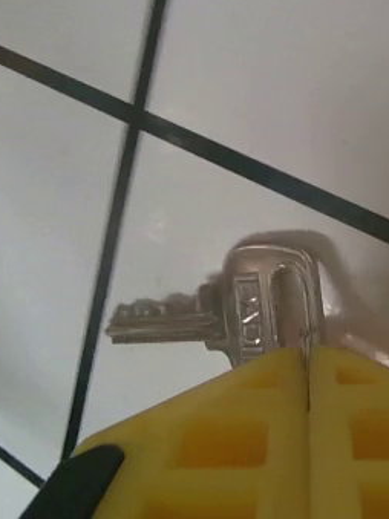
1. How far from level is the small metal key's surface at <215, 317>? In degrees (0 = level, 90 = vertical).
1°
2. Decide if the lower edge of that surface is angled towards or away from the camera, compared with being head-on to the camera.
away
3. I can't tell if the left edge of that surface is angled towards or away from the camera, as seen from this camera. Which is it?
away
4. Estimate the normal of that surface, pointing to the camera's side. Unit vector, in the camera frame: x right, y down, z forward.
x=-0.57, y=0.32, z=-0.75
